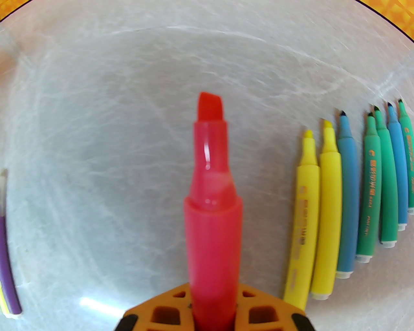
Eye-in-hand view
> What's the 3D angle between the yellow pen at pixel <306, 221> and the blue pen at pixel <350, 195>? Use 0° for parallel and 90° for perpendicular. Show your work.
Ends: lower <293, 309>; upper <306, 130>
Axis, upper to lower (right, down, forward): [-0.10, 0.96, -0.24]
Other ends: upper <343, 111>; lower <343, 278>
Other axis, lower to upper: [0.11, -0.96, 0.26]
Result: 1 degree
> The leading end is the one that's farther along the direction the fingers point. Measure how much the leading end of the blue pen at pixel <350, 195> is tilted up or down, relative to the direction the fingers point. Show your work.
Ends: upper <343, 111>; lower <343, 278>
Axis, lower to upper (right, down, forward): [0.11, -0.96, 0.26]
Fingers: [0.01, -0.41, 0.91]
Result: 51 degrees up
